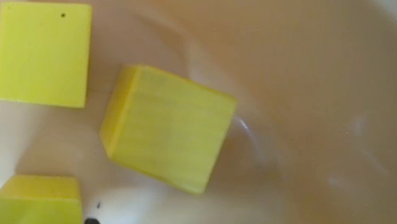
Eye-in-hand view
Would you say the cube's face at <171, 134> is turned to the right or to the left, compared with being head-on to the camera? Right
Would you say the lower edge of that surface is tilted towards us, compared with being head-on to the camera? No
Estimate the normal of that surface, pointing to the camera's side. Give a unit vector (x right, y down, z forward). x=0.38, y=0.16, z=-0.91
